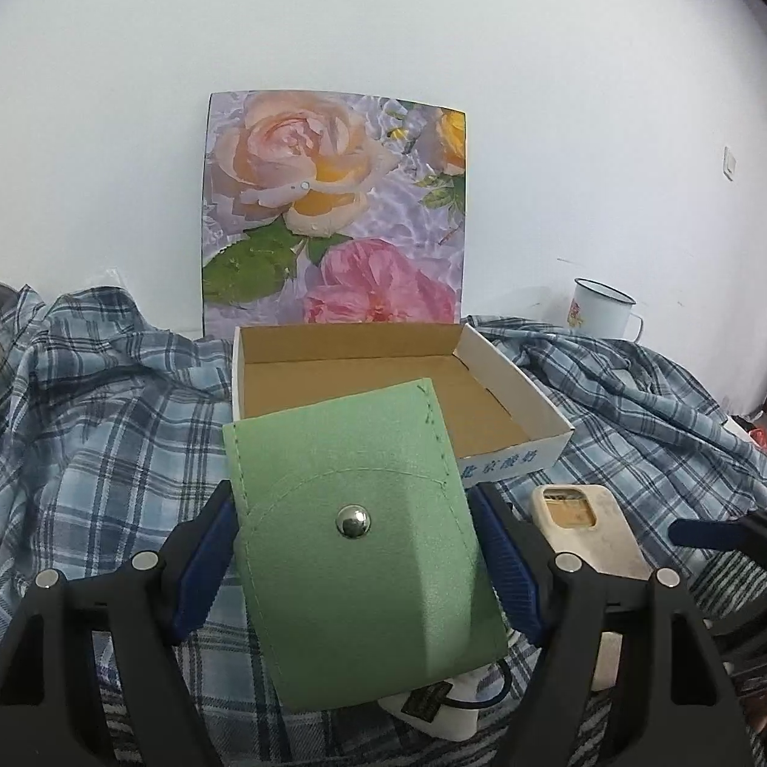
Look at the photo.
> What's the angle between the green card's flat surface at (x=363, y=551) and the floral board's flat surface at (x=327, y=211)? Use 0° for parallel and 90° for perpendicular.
45°
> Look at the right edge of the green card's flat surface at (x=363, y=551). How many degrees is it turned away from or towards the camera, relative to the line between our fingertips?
2° towards
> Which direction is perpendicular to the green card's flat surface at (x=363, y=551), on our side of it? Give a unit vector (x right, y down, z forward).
x=0.05, y=-0.33, z=-0.94
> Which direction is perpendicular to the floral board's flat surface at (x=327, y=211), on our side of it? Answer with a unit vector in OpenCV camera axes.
x=0.30, y=0.39, z=-0.87
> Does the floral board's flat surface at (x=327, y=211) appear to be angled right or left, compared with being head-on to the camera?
right
